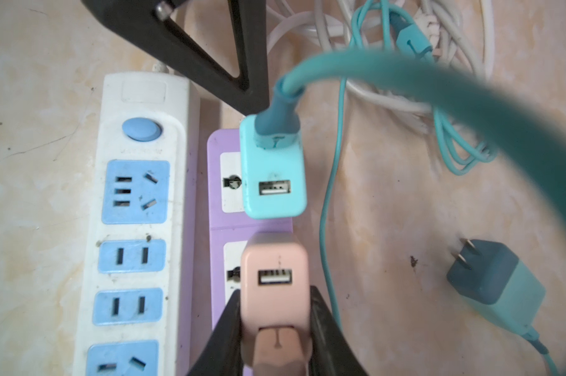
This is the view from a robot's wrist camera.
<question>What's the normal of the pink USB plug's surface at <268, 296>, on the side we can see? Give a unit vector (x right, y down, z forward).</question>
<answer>(0.08, -0.13, -0.99)</answer>
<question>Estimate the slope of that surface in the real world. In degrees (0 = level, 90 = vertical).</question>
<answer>5 degrees</answer>
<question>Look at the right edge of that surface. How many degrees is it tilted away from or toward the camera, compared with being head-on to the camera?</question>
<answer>Away by 1 degree</answer>
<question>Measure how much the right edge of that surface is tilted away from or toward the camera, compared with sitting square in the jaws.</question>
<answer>Away by 2 degrees</answer>
